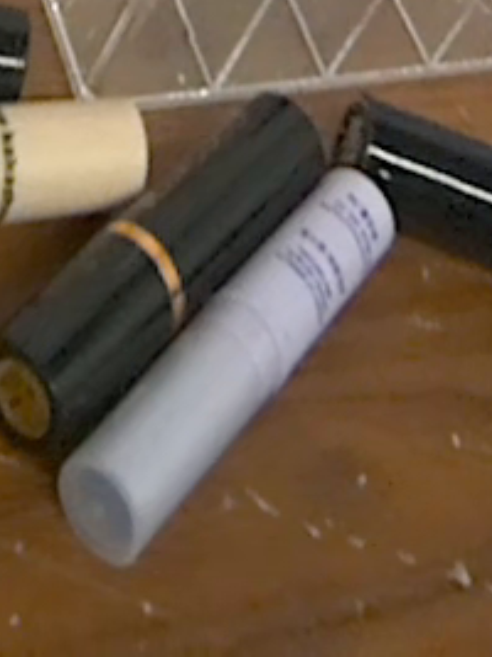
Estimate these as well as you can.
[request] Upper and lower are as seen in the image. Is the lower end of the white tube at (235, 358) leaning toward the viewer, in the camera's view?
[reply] yes
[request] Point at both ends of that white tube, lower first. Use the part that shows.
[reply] (78, 536) and (380, 193)
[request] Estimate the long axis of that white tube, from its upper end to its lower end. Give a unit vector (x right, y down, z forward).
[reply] [-0.58, 0.53, -0.61]
